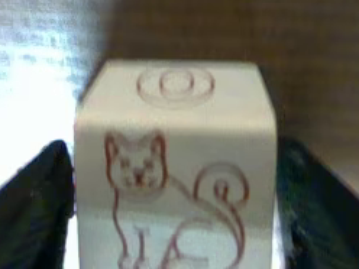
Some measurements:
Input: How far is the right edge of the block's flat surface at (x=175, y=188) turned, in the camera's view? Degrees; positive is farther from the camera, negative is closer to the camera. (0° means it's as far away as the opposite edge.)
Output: 0
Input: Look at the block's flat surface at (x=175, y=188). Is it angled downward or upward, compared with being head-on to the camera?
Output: down
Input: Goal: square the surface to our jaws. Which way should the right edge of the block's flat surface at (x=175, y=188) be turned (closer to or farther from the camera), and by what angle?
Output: 0°
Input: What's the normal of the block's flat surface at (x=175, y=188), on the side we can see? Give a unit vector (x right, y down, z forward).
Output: (0.01, 0.36, -0.93)
